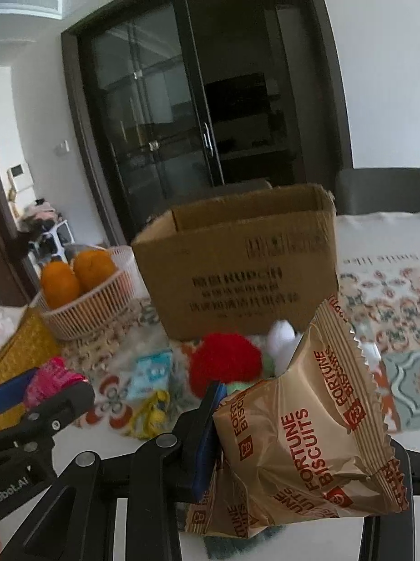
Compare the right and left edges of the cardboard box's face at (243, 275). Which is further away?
Left.

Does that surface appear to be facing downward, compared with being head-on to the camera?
Yes.

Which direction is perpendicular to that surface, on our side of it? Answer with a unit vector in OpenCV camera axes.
x=-0.23, y=0.53, z=-0.82

